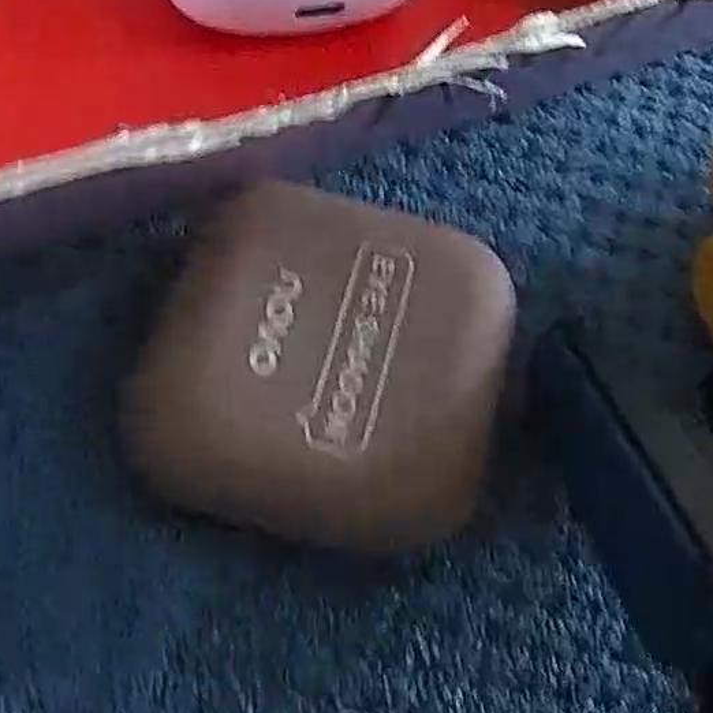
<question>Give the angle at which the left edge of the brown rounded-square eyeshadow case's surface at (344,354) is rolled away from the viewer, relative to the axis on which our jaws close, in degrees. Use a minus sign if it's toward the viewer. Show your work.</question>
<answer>Normal (right, down, forward): [0.17, -0.31, -0.93]
Line between the fingertips: [0.99, -0.02, 0.14]
Result: -3</answer>
